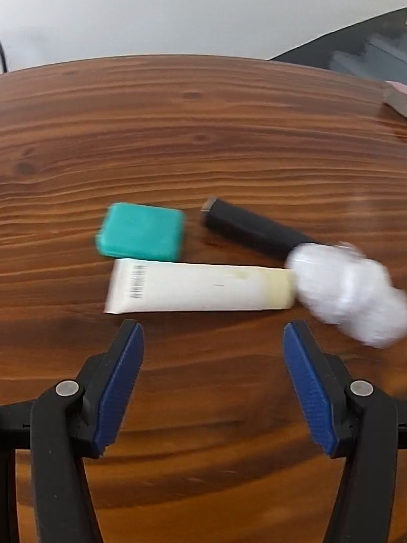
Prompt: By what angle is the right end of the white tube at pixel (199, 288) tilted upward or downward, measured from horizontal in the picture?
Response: down by 2 degrees

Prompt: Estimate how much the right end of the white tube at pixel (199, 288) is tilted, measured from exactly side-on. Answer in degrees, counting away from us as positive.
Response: 0

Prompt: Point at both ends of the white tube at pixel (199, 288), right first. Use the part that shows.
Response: (294, 290) and (105, 283)

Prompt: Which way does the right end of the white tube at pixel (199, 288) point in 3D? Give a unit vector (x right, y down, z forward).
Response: (1.00, 0.04, 0.01)

